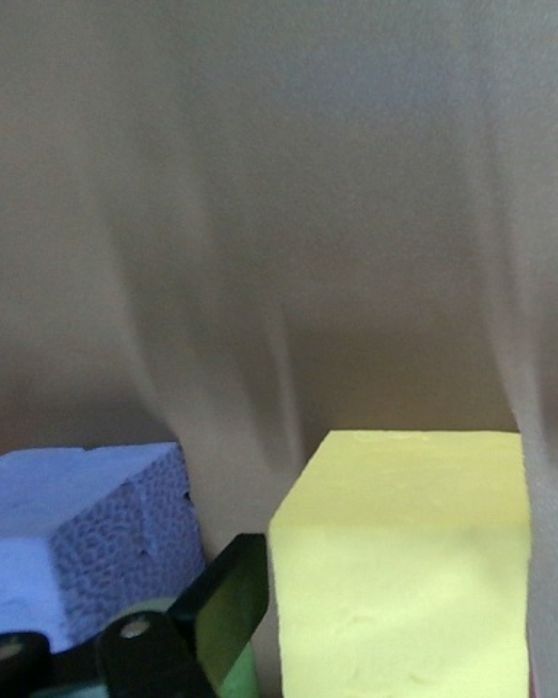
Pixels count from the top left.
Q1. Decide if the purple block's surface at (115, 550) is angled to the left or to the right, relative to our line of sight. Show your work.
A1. Normal (right, down, forward): (0.91, -0.08, -0.41)
Result: to the right

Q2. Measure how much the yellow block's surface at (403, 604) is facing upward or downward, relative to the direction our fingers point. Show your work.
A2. Normal (right, down, forward): (-0.31, 0.19, -0.93)
Fingers: (0.32, -0.08, 0.94)
Result: downward by 7°

